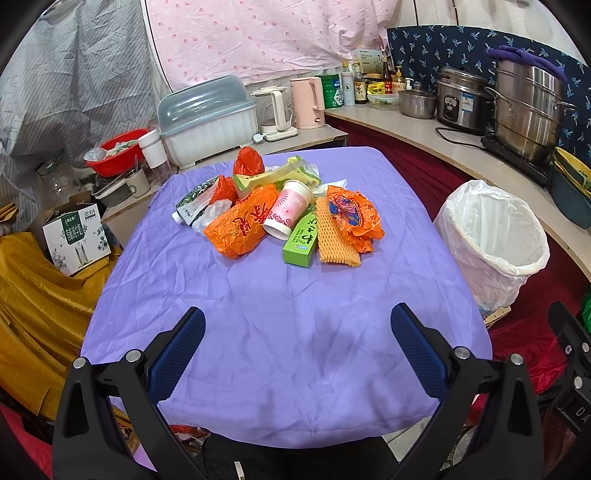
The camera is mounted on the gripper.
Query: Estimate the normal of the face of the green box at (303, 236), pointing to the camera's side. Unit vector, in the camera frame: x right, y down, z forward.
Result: [-0.10, -0.73, -0.67]
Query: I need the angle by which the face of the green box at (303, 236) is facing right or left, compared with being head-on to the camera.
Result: Left by 7°
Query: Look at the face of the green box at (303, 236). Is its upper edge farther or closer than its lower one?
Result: Farther
